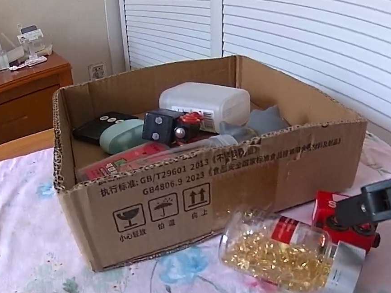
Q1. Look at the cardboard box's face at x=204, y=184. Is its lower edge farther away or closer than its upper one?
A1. Farther away

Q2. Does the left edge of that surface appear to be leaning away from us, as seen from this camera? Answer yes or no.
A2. No

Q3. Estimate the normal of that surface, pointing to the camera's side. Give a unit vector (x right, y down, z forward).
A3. [0.38, 0.43, -0.82]

